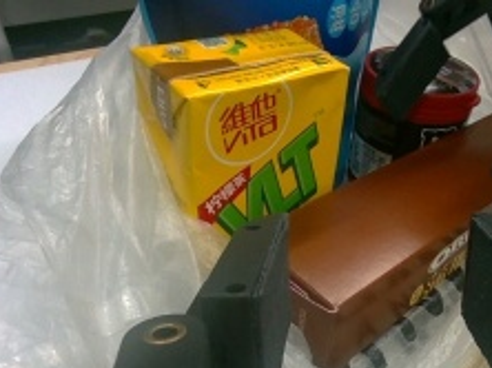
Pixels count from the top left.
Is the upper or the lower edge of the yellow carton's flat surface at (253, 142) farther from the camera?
The lower edge.
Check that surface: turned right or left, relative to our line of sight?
Right.
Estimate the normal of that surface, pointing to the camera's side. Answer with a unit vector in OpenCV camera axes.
(0.51, 0.49, -0.71)
